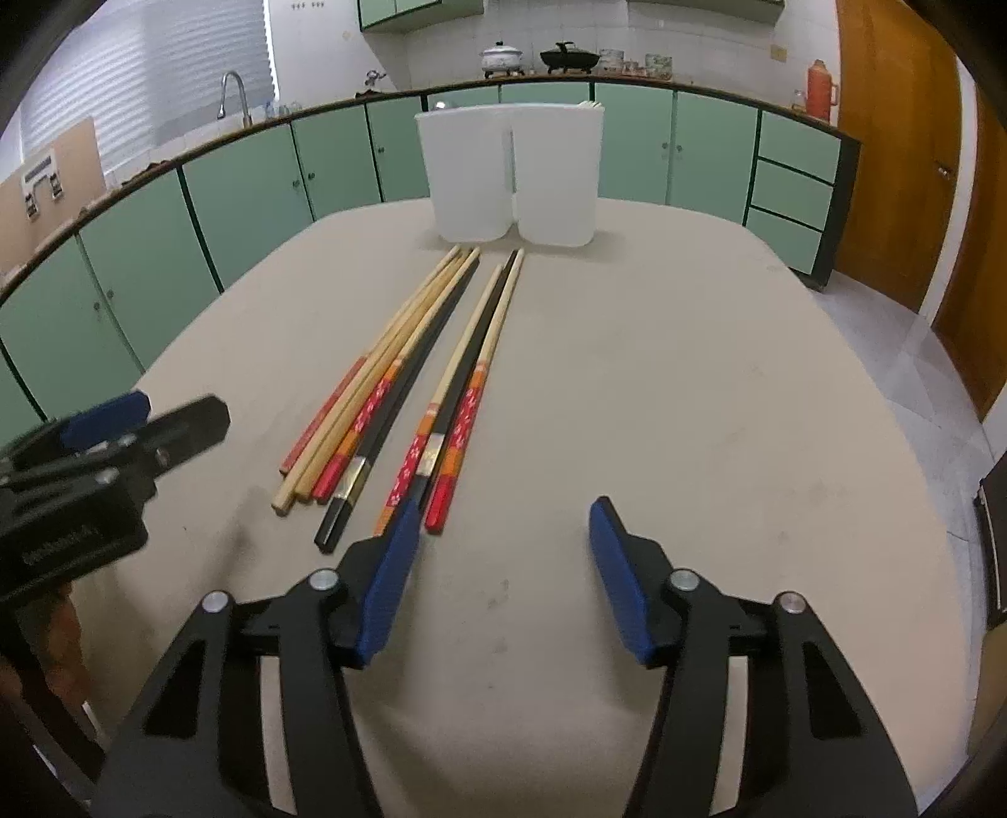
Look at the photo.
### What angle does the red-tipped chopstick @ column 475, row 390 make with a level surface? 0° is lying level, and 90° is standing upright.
1 deg

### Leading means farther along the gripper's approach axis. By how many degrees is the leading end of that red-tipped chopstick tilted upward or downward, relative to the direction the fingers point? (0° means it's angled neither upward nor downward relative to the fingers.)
31 deg up

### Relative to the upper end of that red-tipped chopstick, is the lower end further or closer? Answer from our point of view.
closer

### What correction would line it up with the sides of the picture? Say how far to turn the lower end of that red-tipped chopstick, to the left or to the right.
turn it 18 deg right

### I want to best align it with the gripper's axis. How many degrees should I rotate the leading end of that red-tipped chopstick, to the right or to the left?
turn it 11 deg left

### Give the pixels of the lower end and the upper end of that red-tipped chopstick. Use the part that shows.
column 431, row 533 and column 522, row 249

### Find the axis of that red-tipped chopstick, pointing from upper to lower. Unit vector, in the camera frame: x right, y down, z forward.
[-0.16, 0.70, -0.69]

